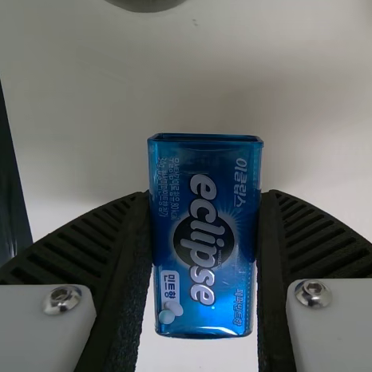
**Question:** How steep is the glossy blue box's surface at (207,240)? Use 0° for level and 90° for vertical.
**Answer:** 7 deg.

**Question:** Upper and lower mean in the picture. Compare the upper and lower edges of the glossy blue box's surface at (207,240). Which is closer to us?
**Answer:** The upper edge.

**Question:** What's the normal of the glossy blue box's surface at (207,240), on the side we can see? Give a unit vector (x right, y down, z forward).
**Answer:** (-0.14, 0.20, -0.97)

